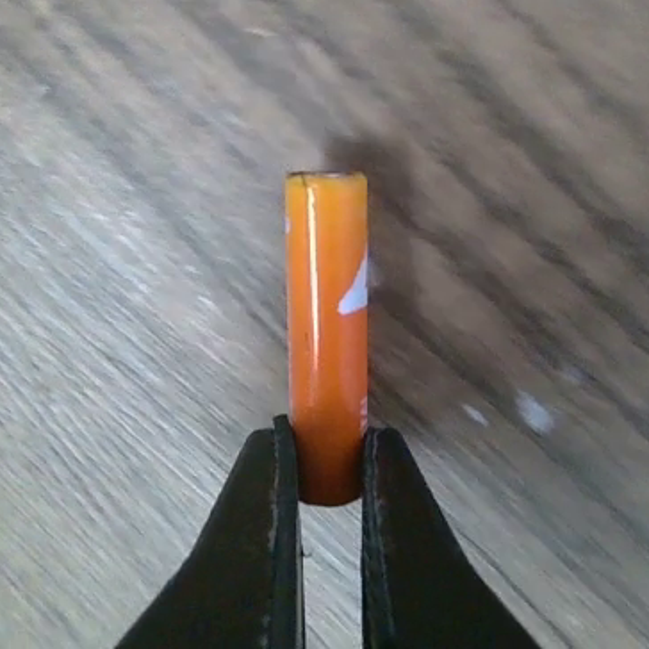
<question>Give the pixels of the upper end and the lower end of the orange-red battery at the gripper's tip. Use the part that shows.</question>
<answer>x=323, y=173 and x=329, y=505</answer>
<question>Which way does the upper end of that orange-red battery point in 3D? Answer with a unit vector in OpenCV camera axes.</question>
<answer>x=-0.02, y=-0.94, z=-0.33</answer>
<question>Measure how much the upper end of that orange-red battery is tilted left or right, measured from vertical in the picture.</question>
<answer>1° left.</answer>
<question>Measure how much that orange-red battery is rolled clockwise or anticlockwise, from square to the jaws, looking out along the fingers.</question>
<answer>0°.</answer>
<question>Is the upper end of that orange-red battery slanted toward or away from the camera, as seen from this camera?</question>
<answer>Toward.</answer>
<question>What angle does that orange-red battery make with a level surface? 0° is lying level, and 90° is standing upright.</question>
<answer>2°.</answer>
